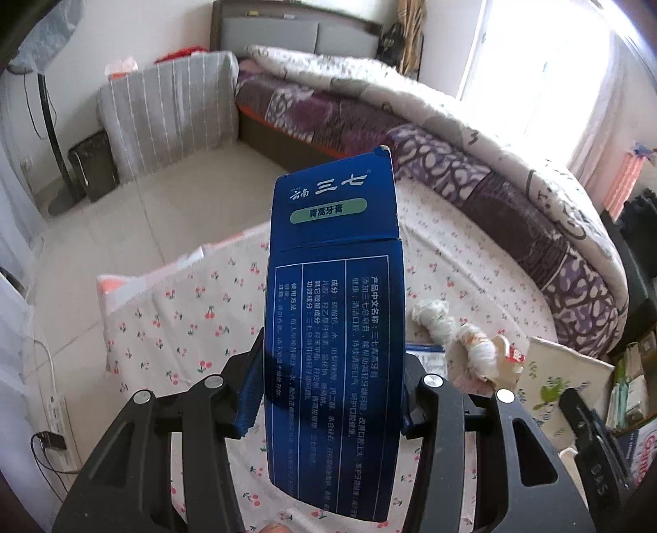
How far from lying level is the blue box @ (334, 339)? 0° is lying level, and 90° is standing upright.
24°

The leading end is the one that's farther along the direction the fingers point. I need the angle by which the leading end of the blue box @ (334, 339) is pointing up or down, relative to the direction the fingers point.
61° up

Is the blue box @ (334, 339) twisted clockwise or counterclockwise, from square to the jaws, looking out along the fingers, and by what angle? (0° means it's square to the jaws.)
1° counterclockwise

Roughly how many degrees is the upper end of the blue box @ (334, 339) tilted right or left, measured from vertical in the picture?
1° left

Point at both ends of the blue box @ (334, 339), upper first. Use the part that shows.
(328, 149) and (336, 524)

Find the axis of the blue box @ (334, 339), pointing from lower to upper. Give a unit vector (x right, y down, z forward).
x=-0.02, y=-0.96, z=0.26

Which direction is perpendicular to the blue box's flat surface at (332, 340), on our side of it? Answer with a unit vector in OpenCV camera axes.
x=-0.39, y=-0.23, z=-0.89

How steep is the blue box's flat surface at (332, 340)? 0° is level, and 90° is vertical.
39°

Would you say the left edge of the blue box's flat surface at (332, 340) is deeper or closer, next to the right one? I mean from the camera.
Deeper

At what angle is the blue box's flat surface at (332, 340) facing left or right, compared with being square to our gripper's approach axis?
28° left

